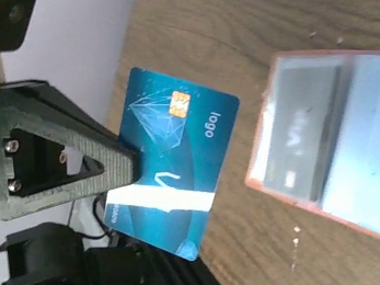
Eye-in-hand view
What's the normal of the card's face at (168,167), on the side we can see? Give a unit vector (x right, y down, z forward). x=-0.38, y=0.20, z=-0.90
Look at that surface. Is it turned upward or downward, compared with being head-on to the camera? downward
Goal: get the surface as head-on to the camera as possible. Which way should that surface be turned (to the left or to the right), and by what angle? turn it to the right by 26°
